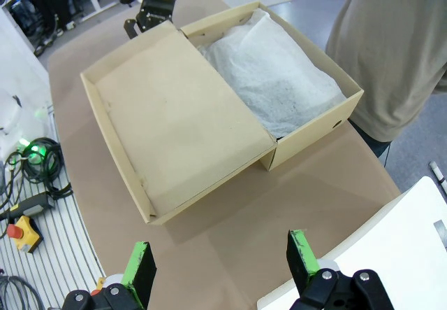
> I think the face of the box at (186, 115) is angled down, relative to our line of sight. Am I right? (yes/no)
no
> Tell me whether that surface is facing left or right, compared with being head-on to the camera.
left
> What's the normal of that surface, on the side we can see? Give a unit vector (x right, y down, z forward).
x=-0.08, y=-0.32, z=-0.94
